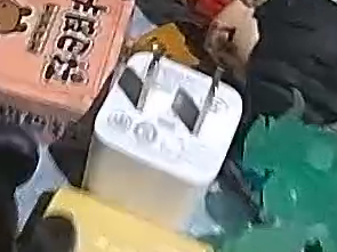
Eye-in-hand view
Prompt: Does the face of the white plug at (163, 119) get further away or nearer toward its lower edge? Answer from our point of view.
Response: Nearer.

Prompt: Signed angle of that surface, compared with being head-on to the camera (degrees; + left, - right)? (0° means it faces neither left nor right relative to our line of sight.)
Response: -13

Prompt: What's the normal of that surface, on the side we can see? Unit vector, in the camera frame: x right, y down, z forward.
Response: [0.20, -0.57, -0.80]

